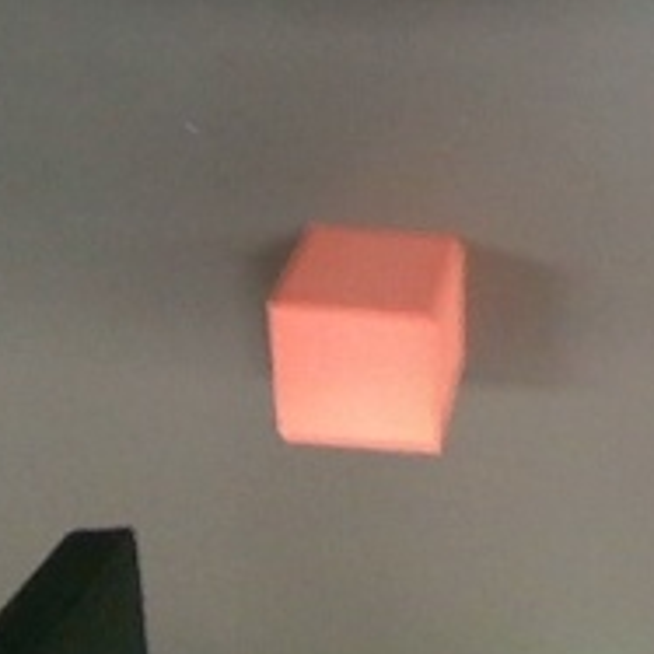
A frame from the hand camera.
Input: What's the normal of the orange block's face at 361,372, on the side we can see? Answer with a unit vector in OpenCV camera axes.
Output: (-0.25, 0.53, -0.81)
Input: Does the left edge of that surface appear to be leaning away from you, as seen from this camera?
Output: yes
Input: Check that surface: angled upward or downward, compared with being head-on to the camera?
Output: down
